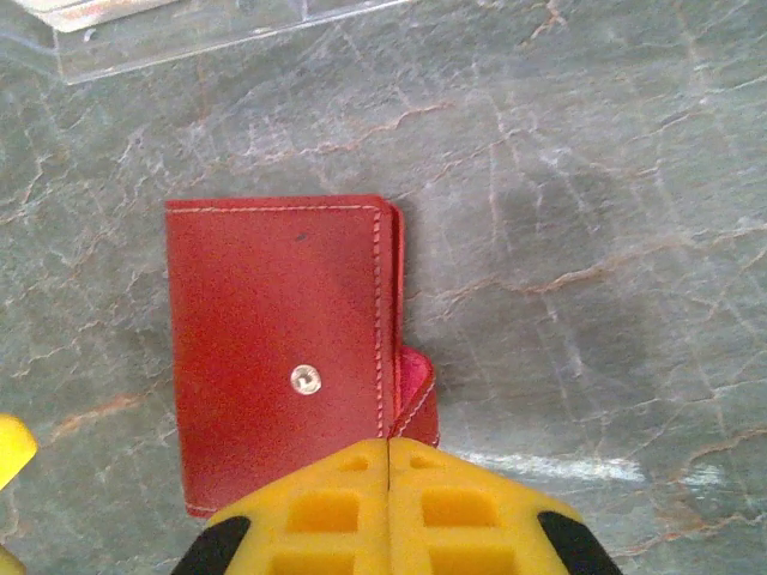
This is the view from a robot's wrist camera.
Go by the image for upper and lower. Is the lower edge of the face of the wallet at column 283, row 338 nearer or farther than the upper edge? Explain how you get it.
Normal (right, down, forward): (-0.30, 0.15, -0.94)
Result: farther

